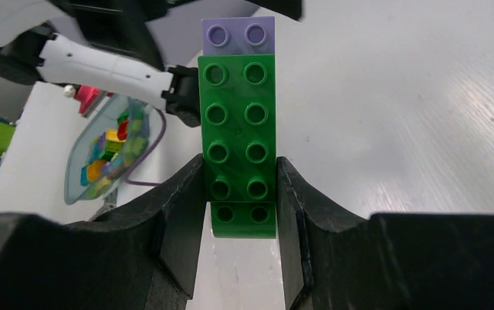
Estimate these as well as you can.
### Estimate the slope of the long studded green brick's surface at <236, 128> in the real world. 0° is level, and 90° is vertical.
59 degrees

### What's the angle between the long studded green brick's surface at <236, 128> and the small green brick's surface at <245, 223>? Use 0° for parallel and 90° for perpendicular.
3 degrees

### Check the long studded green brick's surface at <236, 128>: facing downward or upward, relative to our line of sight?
down

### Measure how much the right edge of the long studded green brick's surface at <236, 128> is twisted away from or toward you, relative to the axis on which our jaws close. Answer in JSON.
{"direction": "away", "degrees": 2}

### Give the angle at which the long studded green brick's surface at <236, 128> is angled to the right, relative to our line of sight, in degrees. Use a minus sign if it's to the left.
-2

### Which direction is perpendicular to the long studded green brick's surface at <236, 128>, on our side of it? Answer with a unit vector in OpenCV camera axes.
x=0.01, y=0.29, z=-0.96

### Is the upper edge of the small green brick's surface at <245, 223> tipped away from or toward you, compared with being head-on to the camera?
toward

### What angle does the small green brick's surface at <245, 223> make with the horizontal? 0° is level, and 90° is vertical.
58 degrees

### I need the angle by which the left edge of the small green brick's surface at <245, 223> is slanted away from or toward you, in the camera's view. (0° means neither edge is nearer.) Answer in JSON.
{"direction": "away", "degrees": 3}

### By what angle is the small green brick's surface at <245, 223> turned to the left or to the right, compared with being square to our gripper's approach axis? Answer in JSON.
{"direction": "left", "degrees": 1}

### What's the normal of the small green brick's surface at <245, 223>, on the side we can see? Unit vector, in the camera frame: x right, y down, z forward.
x=-0.04, y=0.33, z=-0.94

